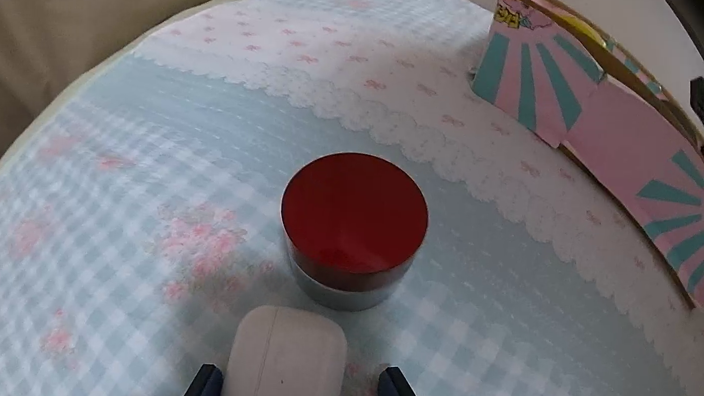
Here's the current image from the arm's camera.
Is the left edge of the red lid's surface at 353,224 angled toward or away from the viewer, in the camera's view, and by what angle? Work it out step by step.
Normal (right, down, forward): (0.09, -0.57, -0.82)
Result: 6° toward
